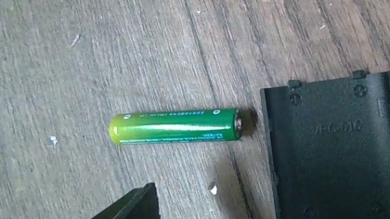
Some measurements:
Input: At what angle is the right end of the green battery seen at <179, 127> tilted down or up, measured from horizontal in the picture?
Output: 2 degrees up.
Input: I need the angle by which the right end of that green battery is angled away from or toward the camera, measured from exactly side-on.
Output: 29 degrees toward.
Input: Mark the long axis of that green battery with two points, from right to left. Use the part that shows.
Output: <242, 124> and <109, 129>
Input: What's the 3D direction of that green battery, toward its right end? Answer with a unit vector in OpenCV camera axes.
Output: (0.90, -0.04, -0.43)
